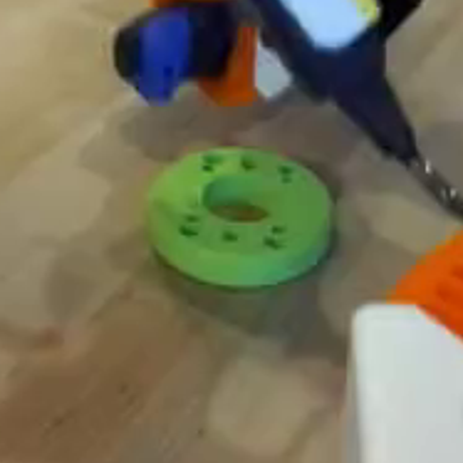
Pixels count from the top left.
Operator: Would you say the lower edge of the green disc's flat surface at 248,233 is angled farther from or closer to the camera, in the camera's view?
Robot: Closer
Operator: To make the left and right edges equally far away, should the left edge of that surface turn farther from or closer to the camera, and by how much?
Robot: Turn it farther from the camera by 5 degrees
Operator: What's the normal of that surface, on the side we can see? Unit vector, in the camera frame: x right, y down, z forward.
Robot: (0.05, -0.76, -0.65)
